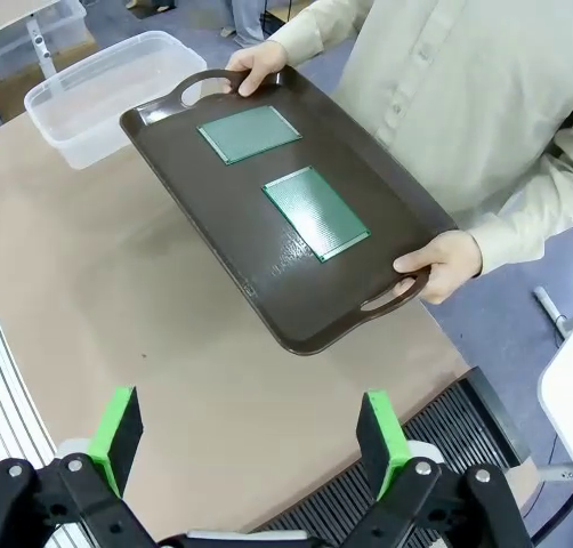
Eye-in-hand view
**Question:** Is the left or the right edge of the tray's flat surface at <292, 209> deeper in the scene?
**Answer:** Right

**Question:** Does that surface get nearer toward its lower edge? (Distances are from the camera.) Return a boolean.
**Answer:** True

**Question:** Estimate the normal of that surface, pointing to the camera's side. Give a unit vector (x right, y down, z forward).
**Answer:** [0.19, -0.46, -0.87]

